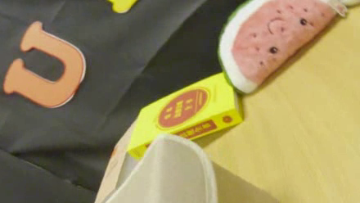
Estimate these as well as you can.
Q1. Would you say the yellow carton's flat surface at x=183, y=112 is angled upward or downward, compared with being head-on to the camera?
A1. upward

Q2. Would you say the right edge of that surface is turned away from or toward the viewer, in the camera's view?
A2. toward the viewer

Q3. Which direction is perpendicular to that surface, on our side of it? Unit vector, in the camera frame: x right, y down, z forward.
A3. (-0.54, -0.69, -0.48)

